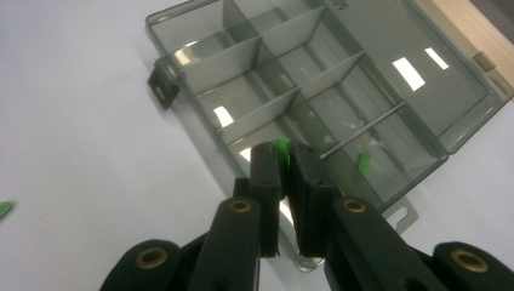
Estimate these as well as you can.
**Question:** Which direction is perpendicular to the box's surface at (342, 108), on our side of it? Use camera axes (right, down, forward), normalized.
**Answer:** [0.12, -0.29, -0.95]

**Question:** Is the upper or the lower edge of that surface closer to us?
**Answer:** the lower edge

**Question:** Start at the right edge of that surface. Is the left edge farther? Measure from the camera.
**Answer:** no

